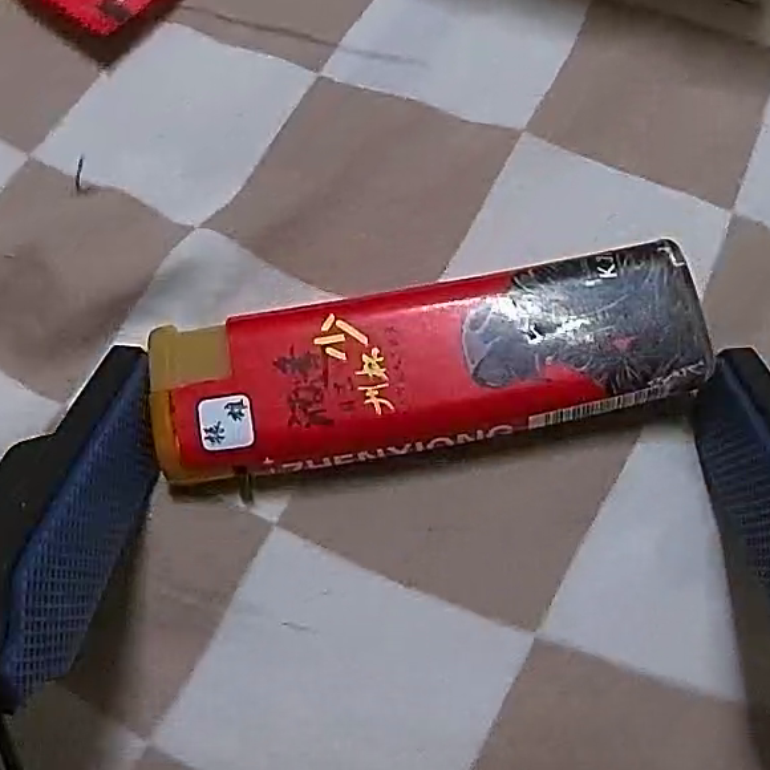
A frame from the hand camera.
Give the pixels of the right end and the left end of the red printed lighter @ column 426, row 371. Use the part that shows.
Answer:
column 699, row 297 and column 149, row 428
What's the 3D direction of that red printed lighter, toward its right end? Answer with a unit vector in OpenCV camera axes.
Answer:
[0.97, -0.23, -0.01]
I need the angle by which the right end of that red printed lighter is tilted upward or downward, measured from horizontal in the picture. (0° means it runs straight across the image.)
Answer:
Up by 13°
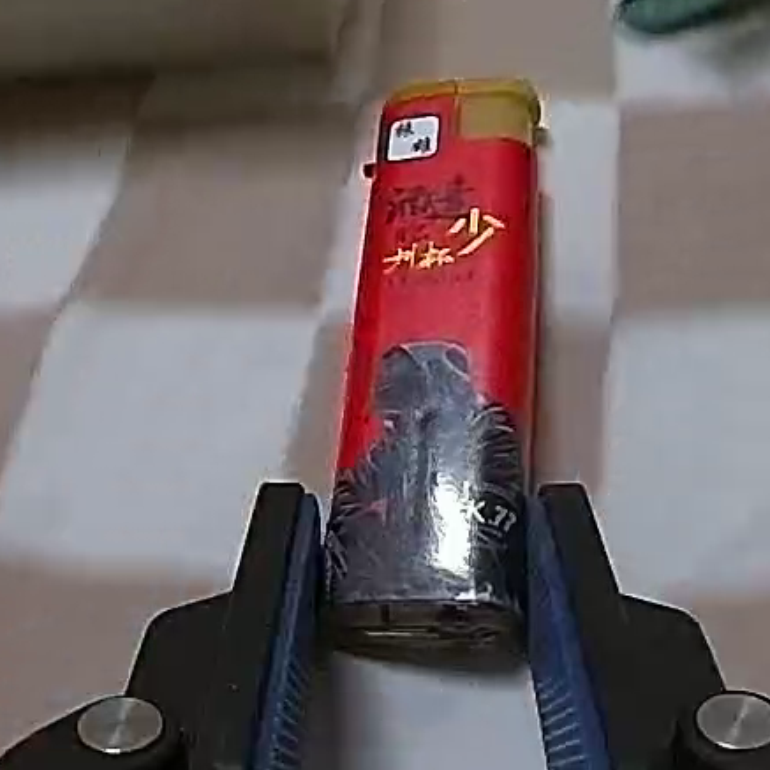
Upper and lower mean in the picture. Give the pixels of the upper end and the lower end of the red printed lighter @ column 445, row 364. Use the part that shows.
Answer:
column 467, row 77 and column 420, row 652
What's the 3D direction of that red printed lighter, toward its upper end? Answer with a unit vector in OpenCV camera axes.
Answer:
[0.10, -0.88, 0.47]
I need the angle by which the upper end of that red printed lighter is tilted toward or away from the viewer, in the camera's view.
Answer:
Away by 31°
